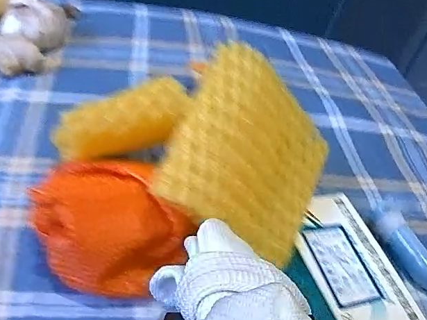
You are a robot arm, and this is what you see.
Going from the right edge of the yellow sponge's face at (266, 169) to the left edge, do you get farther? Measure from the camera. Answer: no
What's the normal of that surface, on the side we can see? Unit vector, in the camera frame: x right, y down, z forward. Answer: (0.74, -0.08, -0.67)
